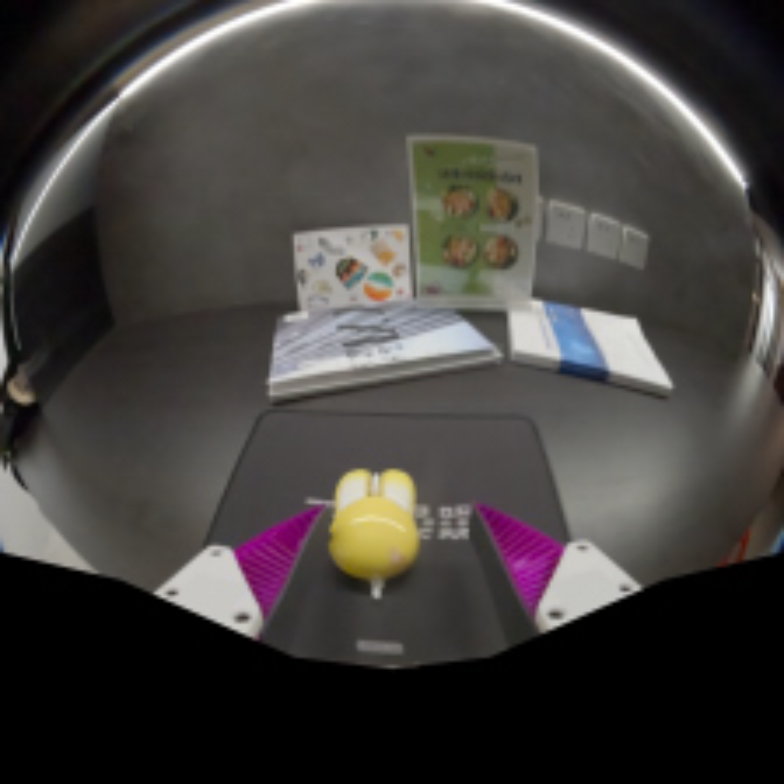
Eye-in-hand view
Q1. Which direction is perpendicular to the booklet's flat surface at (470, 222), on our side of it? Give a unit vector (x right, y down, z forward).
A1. (-0.07, 0.61, -0.79)

